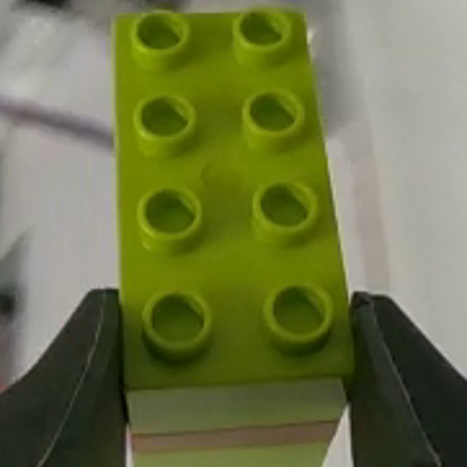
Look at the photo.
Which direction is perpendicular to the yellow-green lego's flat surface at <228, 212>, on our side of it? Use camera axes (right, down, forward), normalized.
(0.01, -0.53, -0.85)
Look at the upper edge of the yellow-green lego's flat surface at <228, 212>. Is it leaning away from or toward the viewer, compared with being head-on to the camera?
away from the viewer
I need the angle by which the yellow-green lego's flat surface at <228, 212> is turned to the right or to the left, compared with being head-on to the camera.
0 degrees
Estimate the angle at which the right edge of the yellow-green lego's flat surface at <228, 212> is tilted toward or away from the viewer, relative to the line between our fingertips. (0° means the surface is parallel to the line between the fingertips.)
away from the viewer by 2 degrees
